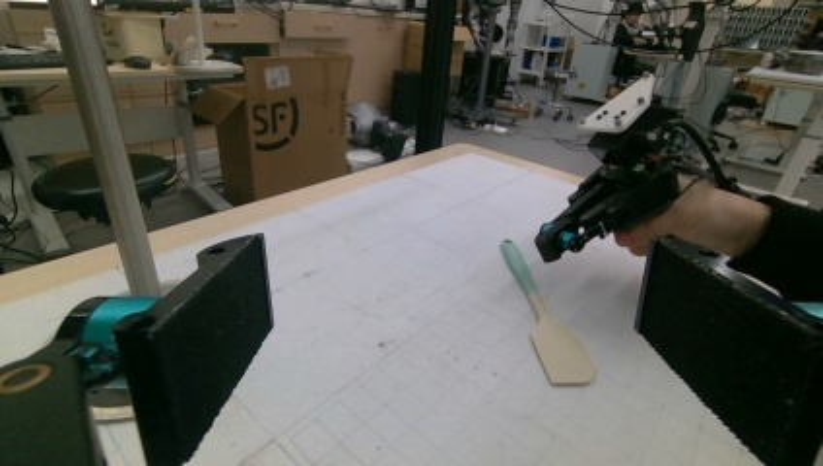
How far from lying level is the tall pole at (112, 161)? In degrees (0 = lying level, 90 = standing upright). 87°.
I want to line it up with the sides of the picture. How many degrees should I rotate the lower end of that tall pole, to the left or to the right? Turn it 15° left.
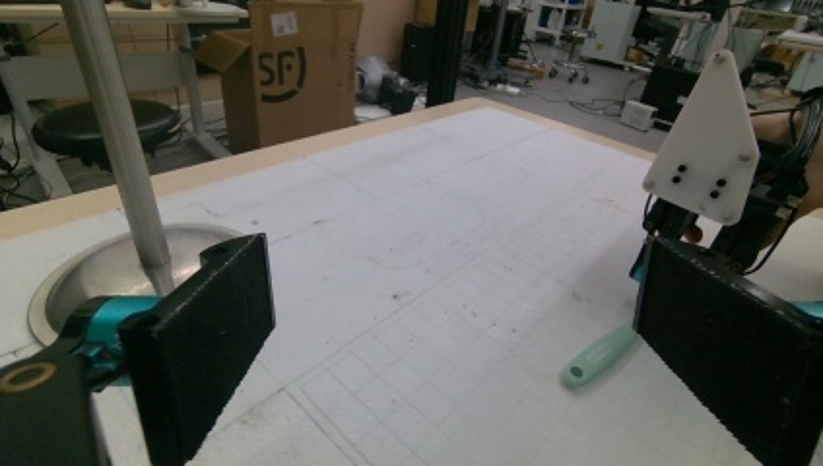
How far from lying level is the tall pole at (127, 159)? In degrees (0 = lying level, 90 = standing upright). 88°.
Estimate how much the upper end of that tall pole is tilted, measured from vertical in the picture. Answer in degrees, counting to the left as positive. 16
